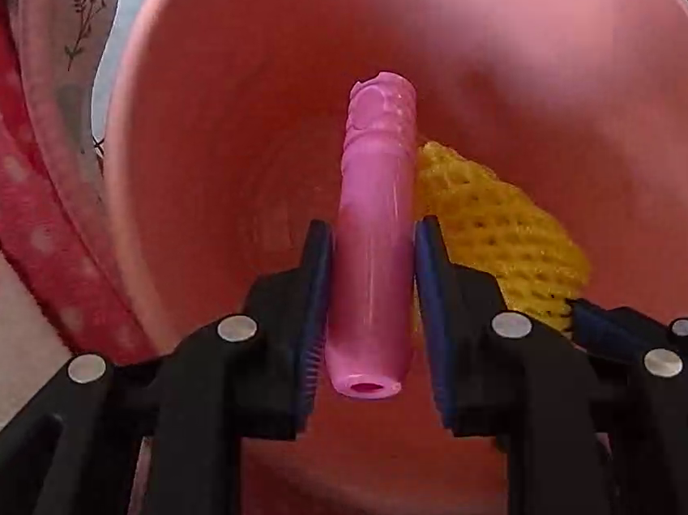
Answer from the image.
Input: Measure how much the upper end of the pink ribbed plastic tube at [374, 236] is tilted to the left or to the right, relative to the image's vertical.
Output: 4 deg right.
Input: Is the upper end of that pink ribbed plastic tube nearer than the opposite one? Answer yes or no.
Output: No.
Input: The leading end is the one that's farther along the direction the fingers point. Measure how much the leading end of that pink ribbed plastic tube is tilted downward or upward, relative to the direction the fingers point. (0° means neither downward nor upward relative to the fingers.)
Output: 29 deg up.
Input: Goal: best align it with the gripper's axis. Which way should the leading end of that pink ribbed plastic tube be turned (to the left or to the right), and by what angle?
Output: Turn it 4 deg left.
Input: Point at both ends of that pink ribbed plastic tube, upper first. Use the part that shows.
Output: [386, 72] and [361, 398]
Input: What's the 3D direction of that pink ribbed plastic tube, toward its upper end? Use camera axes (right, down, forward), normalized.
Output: x=0.10, y=-0.88, z=0.47
